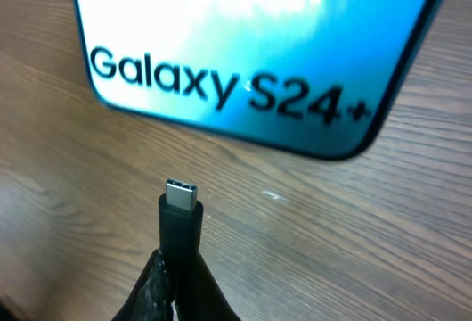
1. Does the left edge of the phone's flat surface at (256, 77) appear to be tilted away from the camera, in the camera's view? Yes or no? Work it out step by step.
Normal (right, down, forward): x=-0.27, y=0.48, z=-0.83
Result: yes
